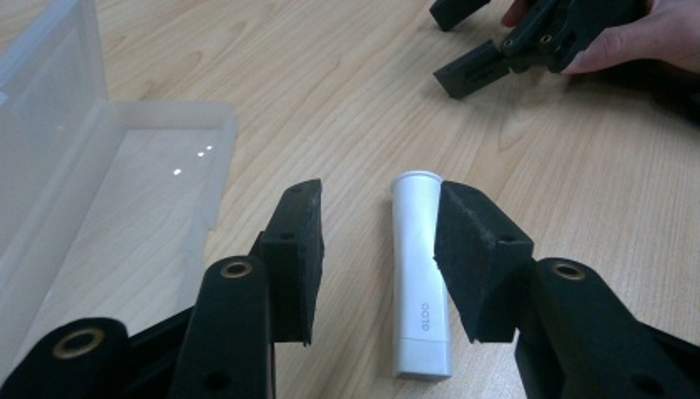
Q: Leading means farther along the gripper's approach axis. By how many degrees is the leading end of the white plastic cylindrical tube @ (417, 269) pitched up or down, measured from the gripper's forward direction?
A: 39° up.
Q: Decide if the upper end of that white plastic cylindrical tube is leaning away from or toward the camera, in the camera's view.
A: Away from the camera.
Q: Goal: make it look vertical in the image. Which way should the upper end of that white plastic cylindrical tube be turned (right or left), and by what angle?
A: Turn it 5° right.
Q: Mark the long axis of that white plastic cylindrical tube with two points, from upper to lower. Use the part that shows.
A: (409, 171) and (425, 378)
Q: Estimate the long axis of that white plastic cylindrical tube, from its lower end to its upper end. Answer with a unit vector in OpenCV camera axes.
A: (0.02, -0.84, 0.54)
